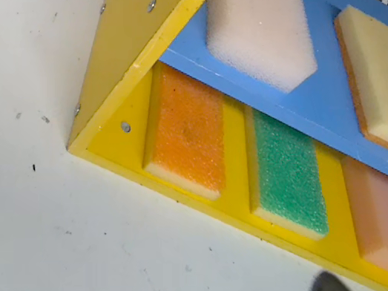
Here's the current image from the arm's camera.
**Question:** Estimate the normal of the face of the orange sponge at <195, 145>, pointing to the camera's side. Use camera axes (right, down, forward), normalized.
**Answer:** (0.54, -0.45, -0.71)

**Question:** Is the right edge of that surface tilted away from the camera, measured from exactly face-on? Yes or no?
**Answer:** yes

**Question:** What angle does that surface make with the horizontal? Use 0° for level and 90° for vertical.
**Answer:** 1 degree

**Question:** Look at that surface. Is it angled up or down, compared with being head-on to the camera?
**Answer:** up

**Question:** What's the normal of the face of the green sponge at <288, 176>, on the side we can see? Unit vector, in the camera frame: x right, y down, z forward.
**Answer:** (0.50, -0.46, -0.73)

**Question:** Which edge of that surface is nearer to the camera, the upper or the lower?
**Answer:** lower

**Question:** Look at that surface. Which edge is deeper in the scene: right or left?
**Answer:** right

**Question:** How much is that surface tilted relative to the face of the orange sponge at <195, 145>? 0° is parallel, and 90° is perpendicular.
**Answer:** 2 degrees

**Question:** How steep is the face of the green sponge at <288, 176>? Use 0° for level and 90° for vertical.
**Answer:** 3 degrees

